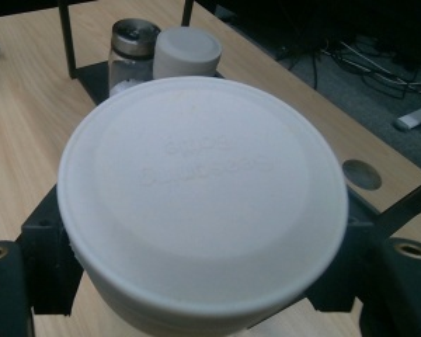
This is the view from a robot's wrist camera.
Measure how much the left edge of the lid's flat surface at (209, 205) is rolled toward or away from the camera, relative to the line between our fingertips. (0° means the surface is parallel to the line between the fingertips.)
0°.
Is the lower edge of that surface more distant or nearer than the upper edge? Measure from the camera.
Nearer.
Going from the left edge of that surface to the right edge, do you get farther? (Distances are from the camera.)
Yes.
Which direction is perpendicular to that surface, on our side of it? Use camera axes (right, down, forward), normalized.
(0.16, -0.57, -0.81)
